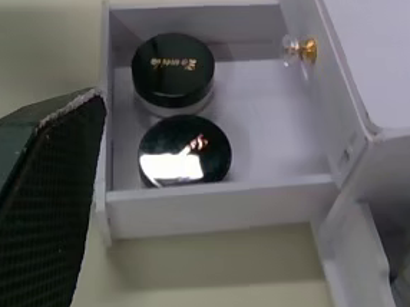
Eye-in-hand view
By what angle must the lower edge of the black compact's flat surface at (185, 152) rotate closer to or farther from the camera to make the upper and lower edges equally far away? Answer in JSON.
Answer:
{"turn": "farther", "degrees": 28}
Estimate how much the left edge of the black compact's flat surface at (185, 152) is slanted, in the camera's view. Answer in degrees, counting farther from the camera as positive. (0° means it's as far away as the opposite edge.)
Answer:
3
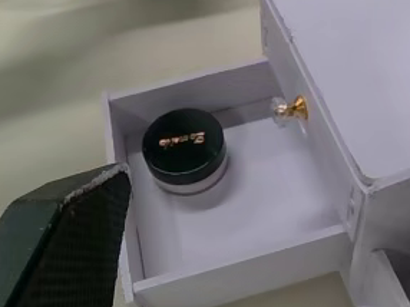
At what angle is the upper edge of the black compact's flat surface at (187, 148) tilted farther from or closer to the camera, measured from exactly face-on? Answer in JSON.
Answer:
{"direction": "farther", "degrees": 30}
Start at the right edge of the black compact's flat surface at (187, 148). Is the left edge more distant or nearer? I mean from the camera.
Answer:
more distant
